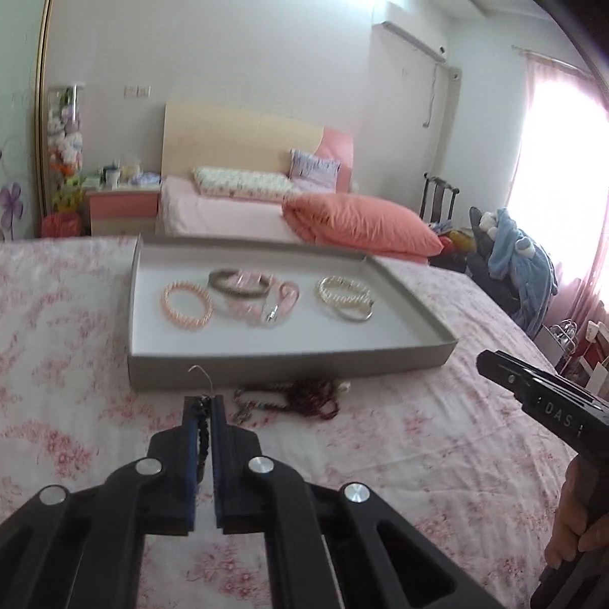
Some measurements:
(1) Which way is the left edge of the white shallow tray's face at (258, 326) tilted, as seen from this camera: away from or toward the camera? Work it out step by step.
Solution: Normal (right, down, forward): x=0.29, y=-0.81, z=-0.51
Result: toward the camera
